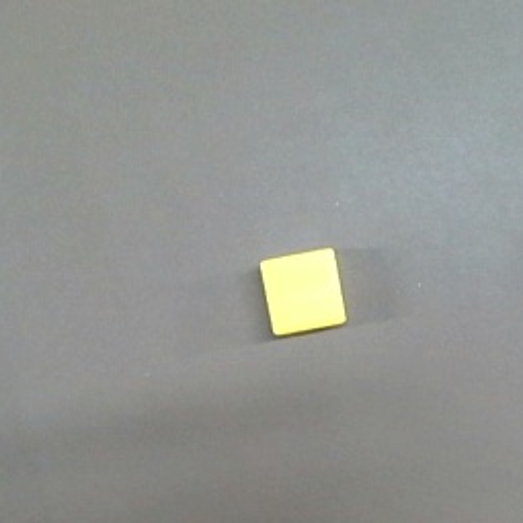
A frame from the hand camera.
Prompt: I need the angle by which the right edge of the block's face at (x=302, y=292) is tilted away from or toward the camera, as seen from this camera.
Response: 3 deg toward

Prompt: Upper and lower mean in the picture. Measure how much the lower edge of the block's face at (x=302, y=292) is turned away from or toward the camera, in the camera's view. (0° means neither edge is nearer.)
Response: 3 deg away

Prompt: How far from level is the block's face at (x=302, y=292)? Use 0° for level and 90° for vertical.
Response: 2 deg

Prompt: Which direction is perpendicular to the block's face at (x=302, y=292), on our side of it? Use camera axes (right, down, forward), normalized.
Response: (-0.09, 0.01, -1.00)

